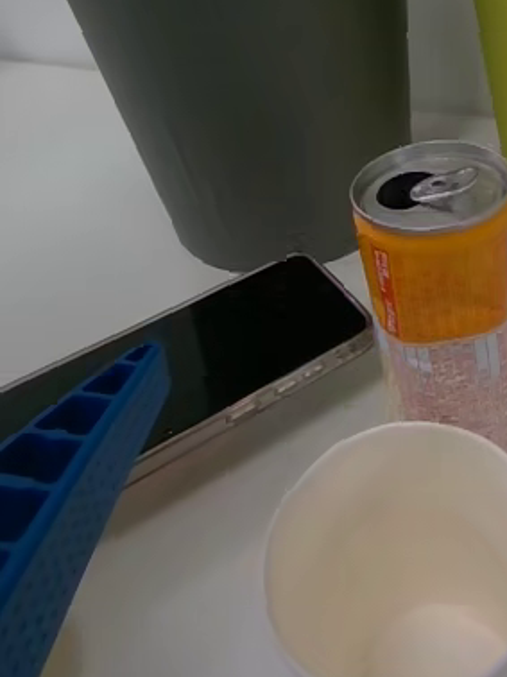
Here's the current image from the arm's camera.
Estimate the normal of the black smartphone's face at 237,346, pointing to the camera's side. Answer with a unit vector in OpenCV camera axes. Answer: [-0.24, -0.73, -0.64]
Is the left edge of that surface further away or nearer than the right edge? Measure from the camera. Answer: further away
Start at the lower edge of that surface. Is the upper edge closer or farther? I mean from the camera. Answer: farther
